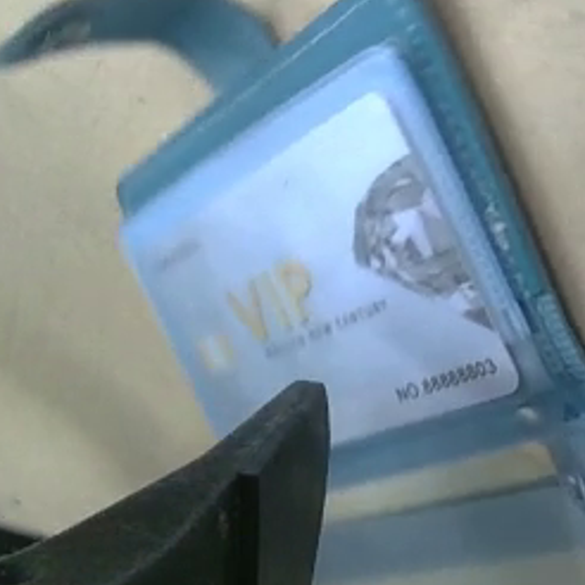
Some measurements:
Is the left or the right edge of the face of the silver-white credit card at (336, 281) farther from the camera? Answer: left
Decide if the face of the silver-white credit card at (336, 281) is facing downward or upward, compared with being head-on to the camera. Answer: down
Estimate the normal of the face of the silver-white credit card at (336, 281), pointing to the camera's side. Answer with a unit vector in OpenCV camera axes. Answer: [-0.69, 0.31, -0.66]
